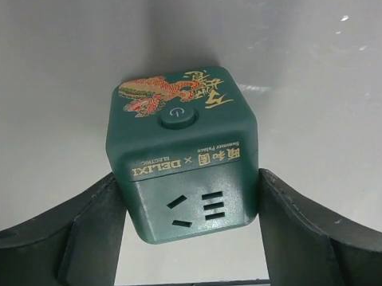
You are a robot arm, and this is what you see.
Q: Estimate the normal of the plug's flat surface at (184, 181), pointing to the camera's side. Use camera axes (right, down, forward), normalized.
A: (0.15, 0.53, -0.83)
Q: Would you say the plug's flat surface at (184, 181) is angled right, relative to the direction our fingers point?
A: Yes
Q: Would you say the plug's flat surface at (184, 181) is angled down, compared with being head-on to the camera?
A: Yes
